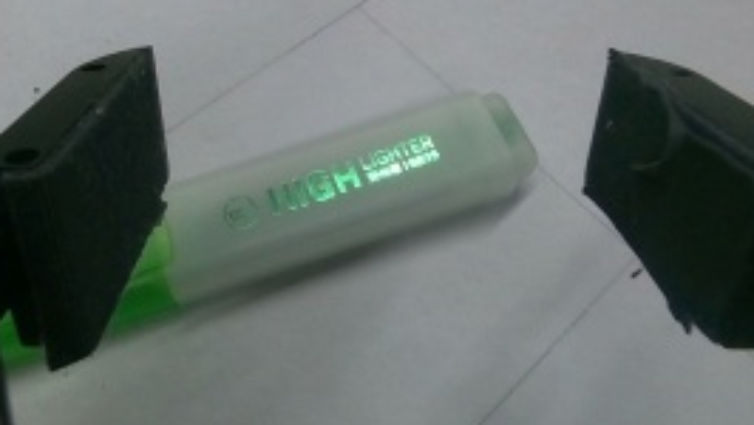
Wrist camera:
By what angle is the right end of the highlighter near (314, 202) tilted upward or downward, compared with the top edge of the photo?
21 degrees up
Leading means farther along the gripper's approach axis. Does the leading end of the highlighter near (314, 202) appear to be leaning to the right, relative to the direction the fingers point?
yes
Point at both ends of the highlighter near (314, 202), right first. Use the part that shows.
(523, 122) and (96, 286)
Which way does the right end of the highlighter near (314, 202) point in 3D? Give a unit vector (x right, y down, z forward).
x=0.91, y=-0.36, z=0.20
